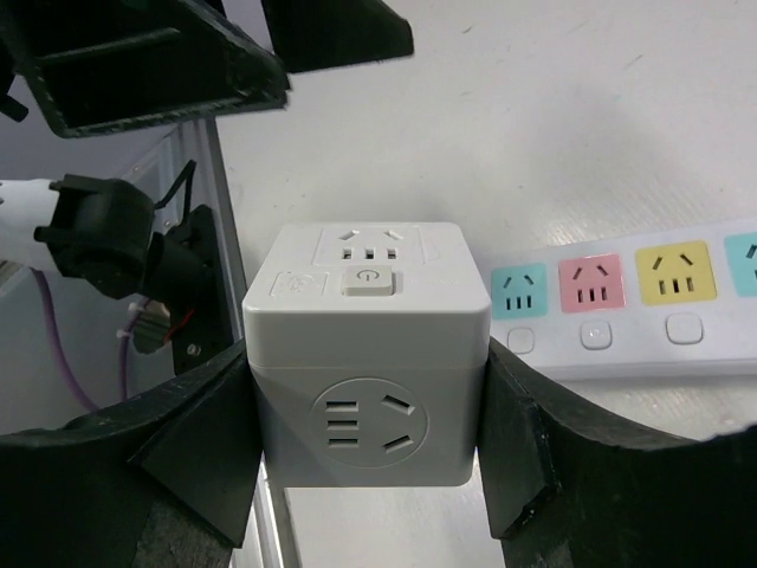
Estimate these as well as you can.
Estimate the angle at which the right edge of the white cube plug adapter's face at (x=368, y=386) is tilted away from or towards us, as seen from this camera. towards us by 3°
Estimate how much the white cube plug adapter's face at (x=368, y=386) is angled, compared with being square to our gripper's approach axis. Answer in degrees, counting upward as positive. 27
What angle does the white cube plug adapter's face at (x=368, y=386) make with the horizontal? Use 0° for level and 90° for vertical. 55°
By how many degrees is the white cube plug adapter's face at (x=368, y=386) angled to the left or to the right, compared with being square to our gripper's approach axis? 0°
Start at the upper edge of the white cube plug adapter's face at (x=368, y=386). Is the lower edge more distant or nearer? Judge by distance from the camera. more distant
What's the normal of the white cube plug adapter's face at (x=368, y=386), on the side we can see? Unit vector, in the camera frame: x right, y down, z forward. [-0.03, 0.40, -0.91]
